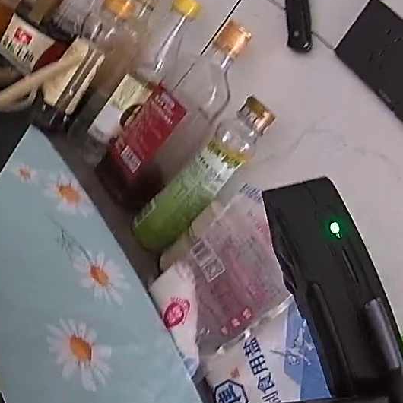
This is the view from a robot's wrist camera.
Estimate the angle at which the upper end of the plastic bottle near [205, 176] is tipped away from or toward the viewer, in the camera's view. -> 6° toward
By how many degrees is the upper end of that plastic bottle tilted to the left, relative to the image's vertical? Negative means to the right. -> -40
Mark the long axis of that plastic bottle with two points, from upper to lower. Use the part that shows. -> [262, 104] and [143, 246]
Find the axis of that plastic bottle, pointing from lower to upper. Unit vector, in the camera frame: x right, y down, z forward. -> (0.68, -0.72, -0.14)
